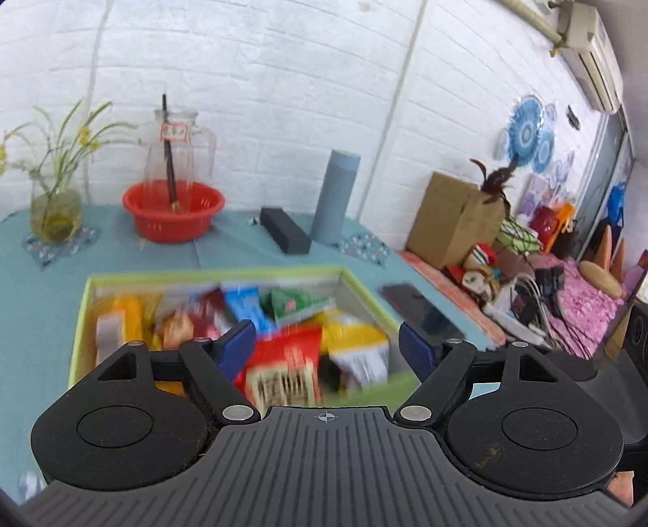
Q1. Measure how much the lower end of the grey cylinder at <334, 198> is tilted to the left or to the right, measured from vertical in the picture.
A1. left by 13 deg

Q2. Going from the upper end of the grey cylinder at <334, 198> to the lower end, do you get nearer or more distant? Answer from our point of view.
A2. more distant

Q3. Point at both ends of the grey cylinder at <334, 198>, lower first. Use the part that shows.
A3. <324, 244> and <344, 152>

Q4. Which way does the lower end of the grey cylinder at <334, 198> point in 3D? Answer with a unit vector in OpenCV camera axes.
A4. x=-0.20, y=0.86, z=0.46

